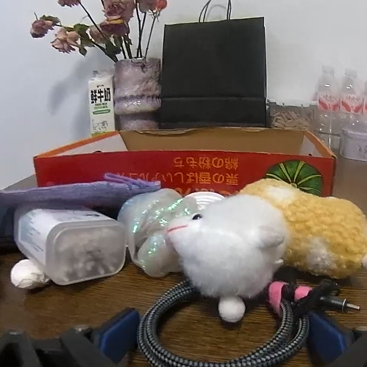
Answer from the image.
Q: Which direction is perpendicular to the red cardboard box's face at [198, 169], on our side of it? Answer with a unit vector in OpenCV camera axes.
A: x=-0.26, y=0.30, z=-0.92
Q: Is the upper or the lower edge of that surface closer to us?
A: upper
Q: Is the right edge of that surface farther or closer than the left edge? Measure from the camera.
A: closer
